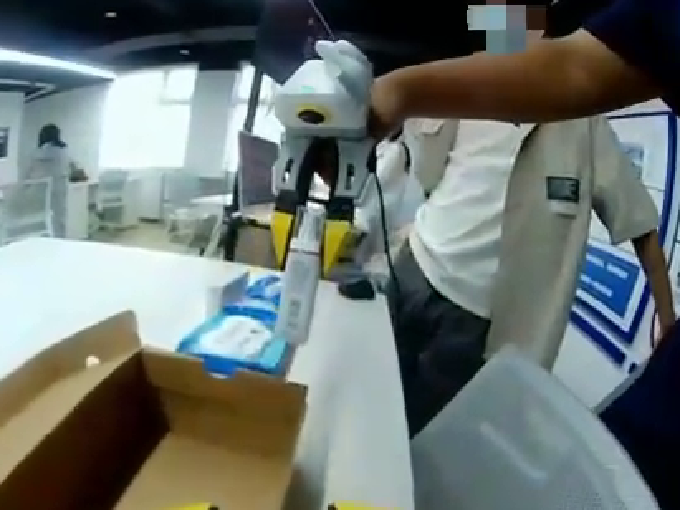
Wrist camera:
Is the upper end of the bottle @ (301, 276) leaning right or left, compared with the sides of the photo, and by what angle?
9 degrees right
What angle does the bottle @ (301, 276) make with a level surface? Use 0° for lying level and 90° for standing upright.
73 degrees
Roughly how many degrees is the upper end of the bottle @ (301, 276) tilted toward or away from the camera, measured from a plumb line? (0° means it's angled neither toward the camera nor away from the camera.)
17 degrees away
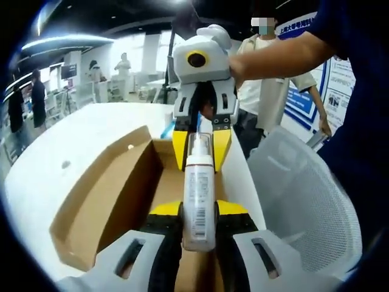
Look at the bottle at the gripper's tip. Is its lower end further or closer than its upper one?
closer
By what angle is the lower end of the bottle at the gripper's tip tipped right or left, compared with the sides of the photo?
0 degrees
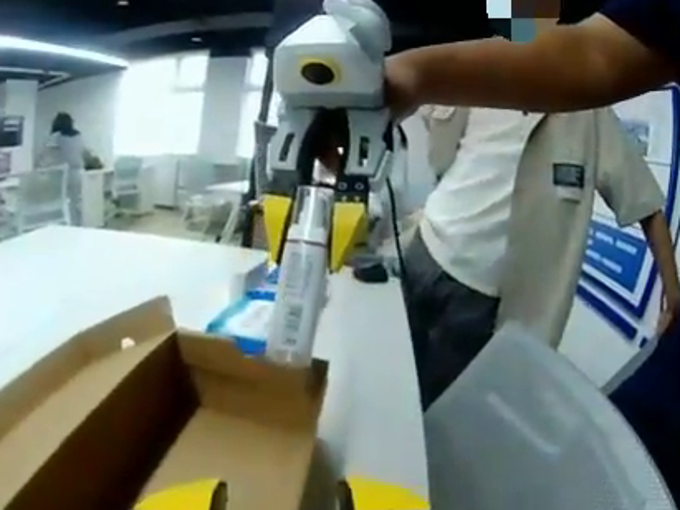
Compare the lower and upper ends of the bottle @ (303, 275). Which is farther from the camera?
upper
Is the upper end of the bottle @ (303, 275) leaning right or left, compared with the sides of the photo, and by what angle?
11 degrees right
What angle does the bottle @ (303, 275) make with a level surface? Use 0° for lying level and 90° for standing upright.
62 degrees
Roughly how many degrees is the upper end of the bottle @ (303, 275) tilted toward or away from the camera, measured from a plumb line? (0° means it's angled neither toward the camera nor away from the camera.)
27 degrees away
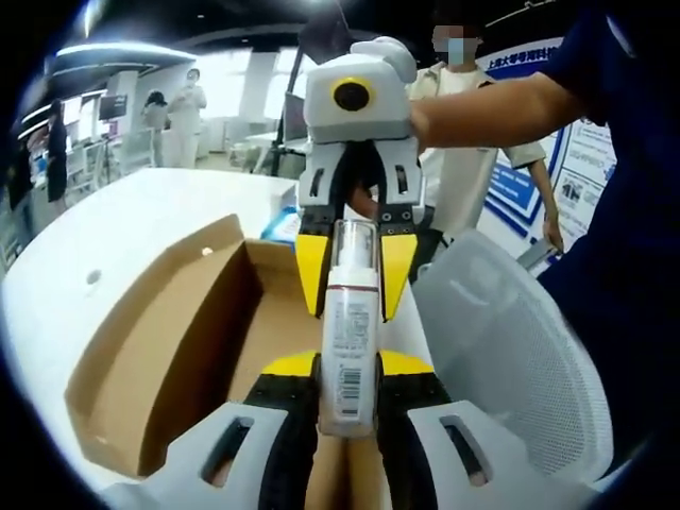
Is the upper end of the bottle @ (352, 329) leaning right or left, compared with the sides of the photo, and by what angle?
3 degrees right
